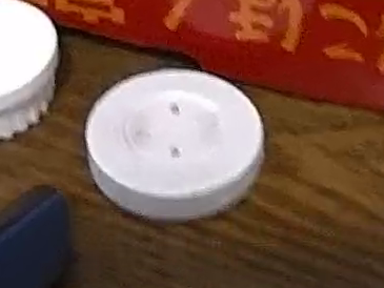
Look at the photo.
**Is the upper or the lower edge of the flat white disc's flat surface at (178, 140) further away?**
Upper.

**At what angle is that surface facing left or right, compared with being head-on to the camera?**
Left by 3 degrees.

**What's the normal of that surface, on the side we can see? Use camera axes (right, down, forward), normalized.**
(-0.03, -0.66, -0.75)

